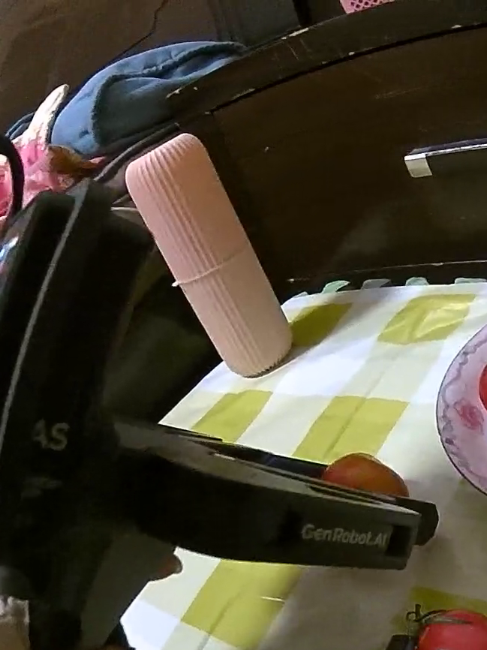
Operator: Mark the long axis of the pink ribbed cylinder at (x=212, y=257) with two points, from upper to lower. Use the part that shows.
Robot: (x=158, y=145) and (x=271, y=370)
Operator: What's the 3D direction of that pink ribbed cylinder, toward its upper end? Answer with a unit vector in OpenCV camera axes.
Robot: x=-0.45, y=-0.82, z=-0.34
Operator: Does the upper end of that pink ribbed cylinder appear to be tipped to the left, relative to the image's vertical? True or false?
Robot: True
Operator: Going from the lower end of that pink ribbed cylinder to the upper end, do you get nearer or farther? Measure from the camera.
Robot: Nearer
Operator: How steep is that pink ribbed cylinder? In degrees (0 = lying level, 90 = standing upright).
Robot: 86°
